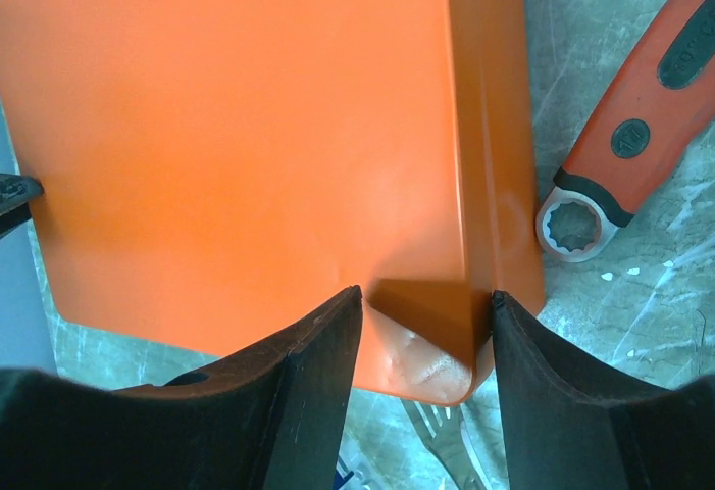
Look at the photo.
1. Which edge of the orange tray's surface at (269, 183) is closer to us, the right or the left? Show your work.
Normal (right, down, forward): (-0.64, 0.16, -0.75)
Result: right
